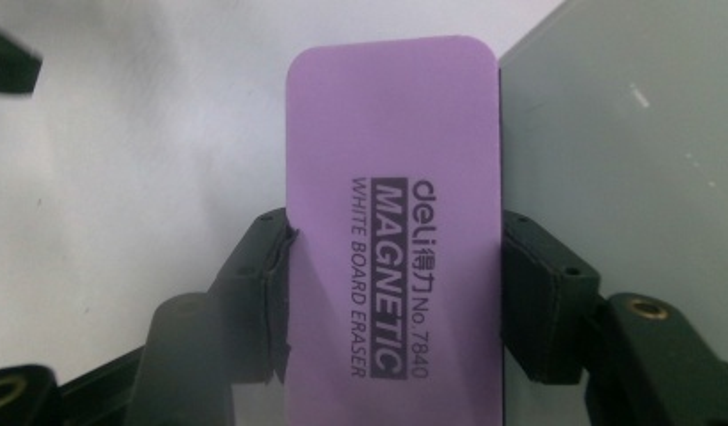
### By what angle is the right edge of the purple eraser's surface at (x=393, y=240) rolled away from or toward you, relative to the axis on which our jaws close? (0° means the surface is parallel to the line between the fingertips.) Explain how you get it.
Normal (right, down, forward): (-0.13, -0.03, -0.99)
Line between the fingertips: (1.00, 0.01, 0.03)
Result: 10° toward me

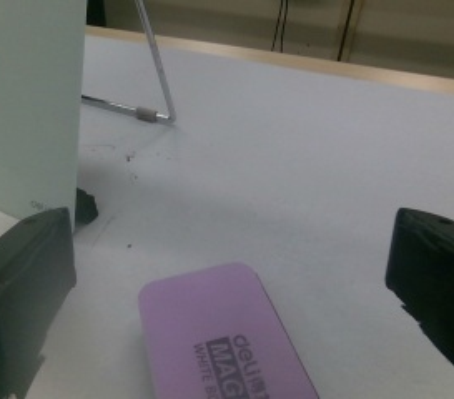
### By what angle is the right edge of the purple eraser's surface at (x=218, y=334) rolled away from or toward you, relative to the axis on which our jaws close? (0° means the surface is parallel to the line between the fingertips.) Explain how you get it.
Normal (right, down, forward): (0.02, -0.76, -0.65)
Line between the fingertips: (1.00, 0.01, 0.09)
Result: 2° toward me

